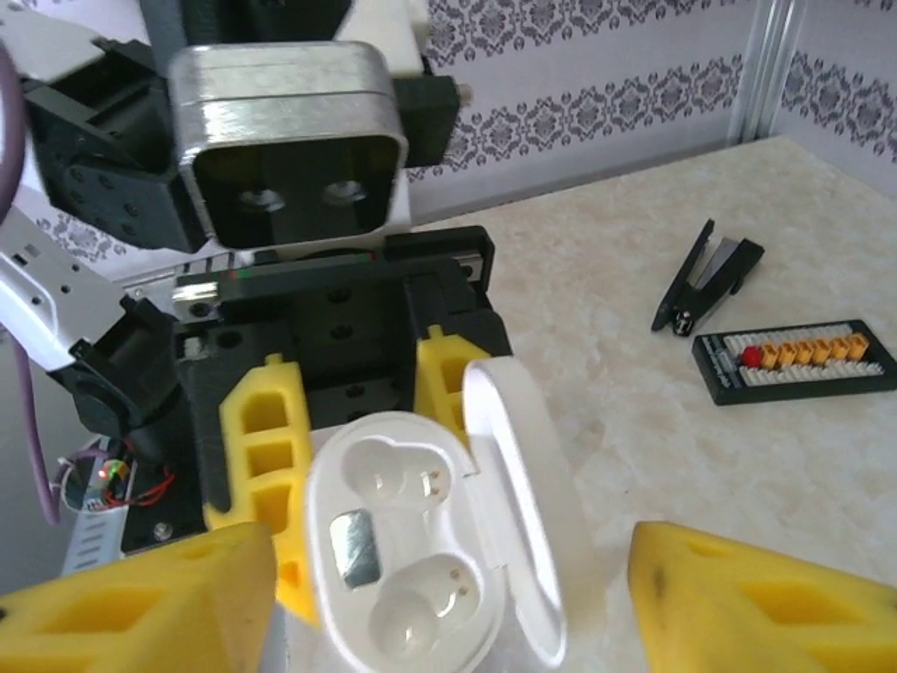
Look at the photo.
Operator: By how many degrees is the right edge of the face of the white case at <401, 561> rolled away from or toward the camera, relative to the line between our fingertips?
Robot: away from the camera by 8°
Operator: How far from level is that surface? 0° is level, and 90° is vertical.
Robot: 22°
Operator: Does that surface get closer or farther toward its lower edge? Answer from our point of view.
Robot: closer
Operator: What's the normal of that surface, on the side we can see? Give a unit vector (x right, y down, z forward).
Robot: x=0.14, y=-0.50, z=-0.85
